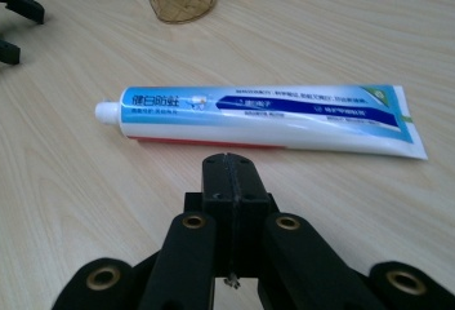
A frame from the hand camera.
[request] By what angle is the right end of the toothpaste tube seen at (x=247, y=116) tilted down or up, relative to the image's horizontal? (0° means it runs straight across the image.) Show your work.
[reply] Ends: right (x=432, y=121); left (x=95, y=112)
Result: 1° down
